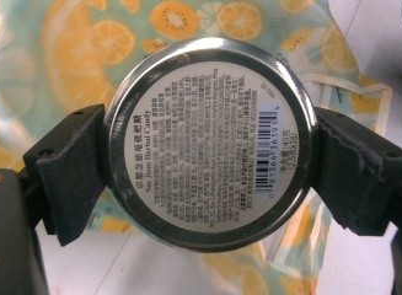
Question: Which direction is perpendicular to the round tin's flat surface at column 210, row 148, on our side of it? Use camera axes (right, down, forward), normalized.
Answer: [0.05, 0.15, -0.99]

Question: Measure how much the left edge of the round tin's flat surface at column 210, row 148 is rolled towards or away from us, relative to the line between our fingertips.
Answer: 0 degrees

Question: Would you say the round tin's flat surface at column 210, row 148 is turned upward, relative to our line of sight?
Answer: No

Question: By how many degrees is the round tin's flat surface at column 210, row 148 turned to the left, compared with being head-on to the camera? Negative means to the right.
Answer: -5

